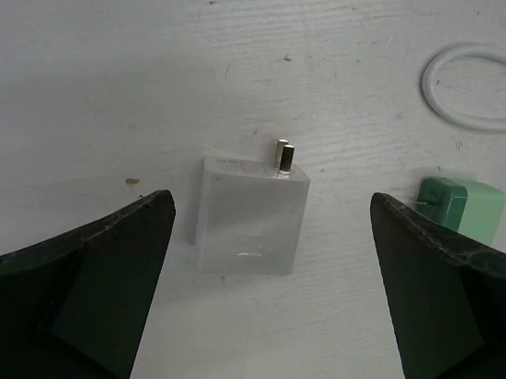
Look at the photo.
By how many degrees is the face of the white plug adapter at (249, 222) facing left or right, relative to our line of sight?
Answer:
right by 12 degrees
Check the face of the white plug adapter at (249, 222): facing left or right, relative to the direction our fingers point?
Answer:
right
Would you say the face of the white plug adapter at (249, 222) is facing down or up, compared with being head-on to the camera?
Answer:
down
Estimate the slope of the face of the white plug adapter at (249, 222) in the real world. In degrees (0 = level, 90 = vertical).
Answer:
4 degrees
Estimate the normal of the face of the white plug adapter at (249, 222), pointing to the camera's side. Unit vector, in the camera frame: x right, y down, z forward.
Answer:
x=0.19, y=0.39, z=-0.90
